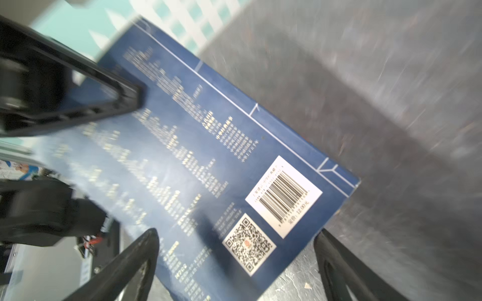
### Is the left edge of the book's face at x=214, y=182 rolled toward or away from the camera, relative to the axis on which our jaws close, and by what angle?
13 deg away from the camera

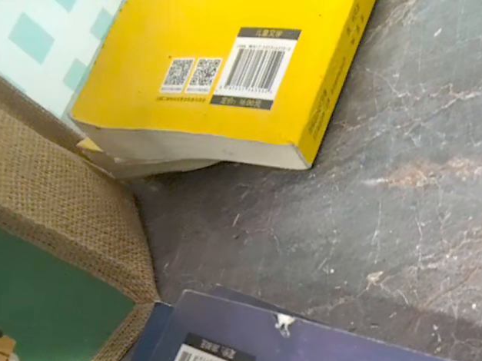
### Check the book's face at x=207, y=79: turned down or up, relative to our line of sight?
up

